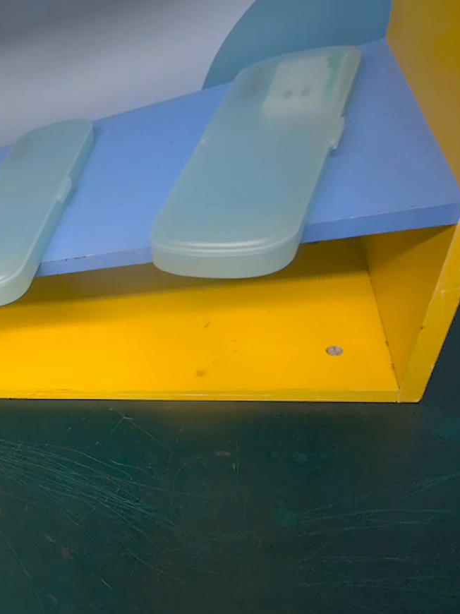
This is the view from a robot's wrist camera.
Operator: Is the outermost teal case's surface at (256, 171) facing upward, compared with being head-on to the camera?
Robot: Yep
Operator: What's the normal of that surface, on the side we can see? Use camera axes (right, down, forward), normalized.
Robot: [-0.03, -0.76, -0.65]
